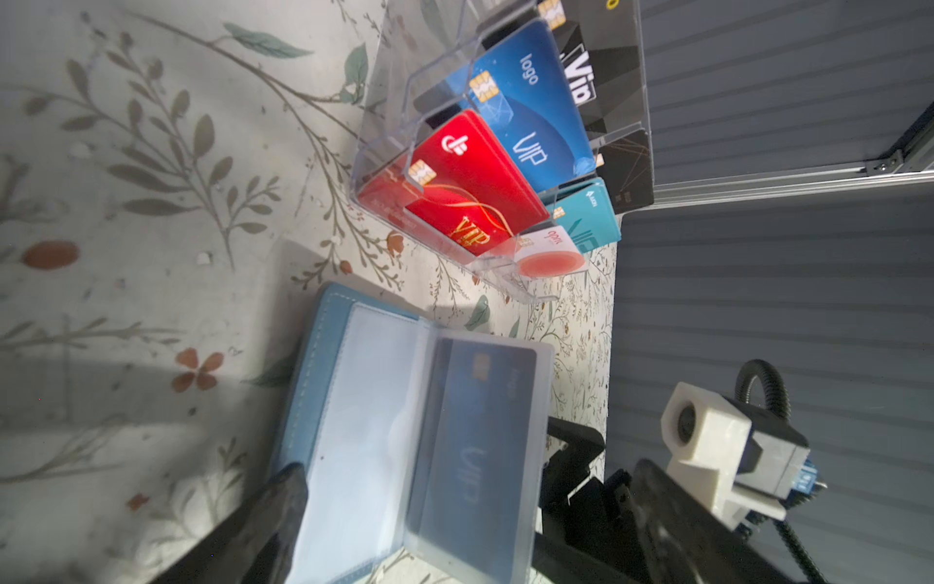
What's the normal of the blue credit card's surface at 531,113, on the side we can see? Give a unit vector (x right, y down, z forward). (0.11, 0.94, -0.33)
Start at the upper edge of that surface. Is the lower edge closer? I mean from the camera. No.
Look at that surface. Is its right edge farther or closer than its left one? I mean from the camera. Farther.
